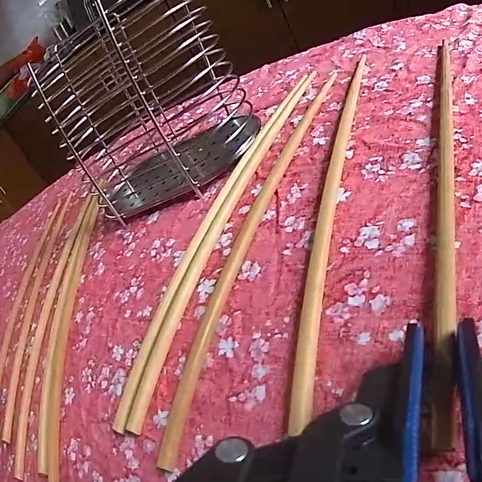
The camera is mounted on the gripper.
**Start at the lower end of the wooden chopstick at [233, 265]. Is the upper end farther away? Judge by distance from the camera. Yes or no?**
Yes

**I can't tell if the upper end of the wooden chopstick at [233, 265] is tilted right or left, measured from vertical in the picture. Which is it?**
Right

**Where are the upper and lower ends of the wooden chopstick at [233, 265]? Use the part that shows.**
[336, 72] and [164, 470]

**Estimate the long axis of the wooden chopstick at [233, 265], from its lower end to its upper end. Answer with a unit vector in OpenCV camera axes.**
x=0.38, y=-0.79, z=0.48

